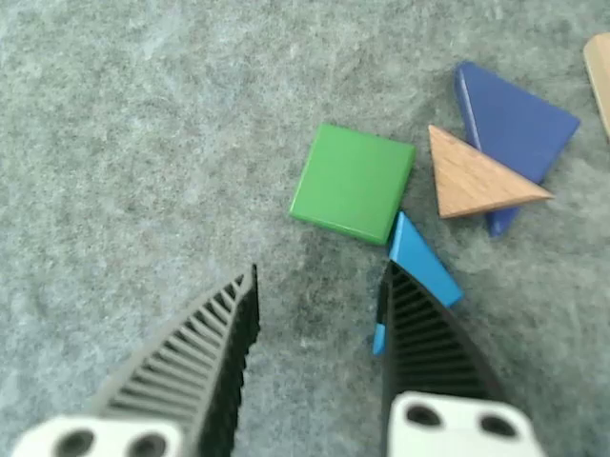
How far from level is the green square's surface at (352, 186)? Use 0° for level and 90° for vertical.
3 deg
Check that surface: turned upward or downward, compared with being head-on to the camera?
upward
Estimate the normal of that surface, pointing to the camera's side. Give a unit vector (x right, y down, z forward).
(-0.10, -0.16, -0.98)
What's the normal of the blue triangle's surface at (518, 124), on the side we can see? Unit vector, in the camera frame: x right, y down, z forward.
(-0.08, -0.16, -0.98)
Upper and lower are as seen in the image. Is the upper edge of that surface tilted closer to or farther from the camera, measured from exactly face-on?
farther from the camera
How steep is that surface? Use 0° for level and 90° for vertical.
2 deg
